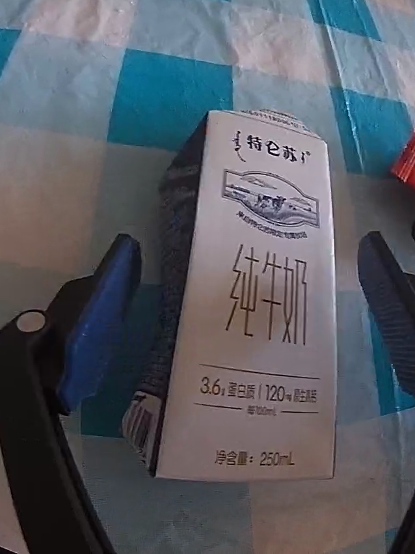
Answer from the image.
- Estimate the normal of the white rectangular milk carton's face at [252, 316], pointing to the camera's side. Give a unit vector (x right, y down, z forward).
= [0.28, -0.33, -0.90]
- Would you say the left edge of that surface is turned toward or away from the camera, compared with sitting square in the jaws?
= toward the camera
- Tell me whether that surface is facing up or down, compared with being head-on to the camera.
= up
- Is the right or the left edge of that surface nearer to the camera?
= the left edge
